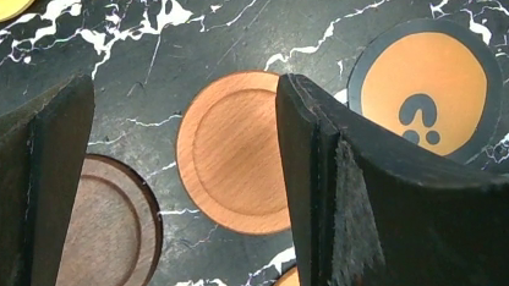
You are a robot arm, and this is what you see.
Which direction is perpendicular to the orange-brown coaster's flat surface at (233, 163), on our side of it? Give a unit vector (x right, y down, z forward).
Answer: x=-0.01, y=0.03, z=-1.00
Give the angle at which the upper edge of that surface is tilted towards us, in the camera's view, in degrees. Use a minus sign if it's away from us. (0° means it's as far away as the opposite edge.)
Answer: 4
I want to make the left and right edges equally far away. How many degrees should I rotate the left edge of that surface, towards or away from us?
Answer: turn it towards us by 3°
